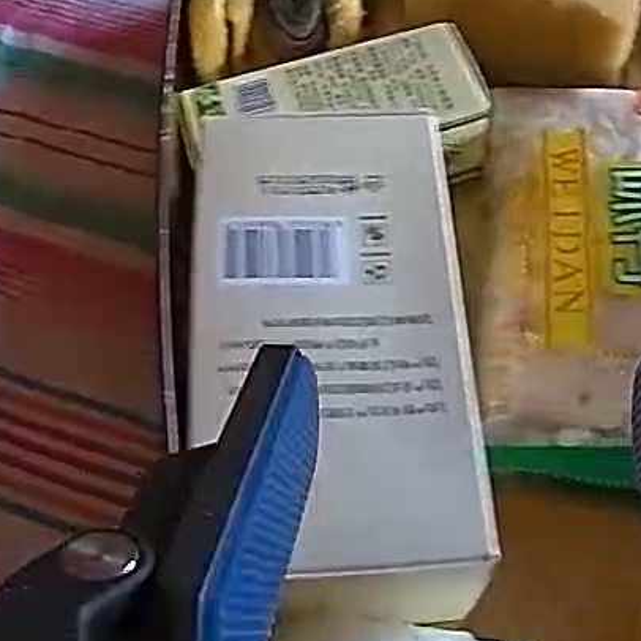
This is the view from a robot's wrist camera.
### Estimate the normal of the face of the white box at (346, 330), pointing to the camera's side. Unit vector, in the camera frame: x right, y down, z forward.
[0.00, -0.47, -0.88]

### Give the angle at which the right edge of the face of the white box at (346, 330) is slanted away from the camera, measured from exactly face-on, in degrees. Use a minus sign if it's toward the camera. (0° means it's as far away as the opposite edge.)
1

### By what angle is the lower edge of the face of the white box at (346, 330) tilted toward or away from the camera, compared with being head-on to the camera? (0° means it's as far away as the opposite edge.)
toward the camera by 27 deg

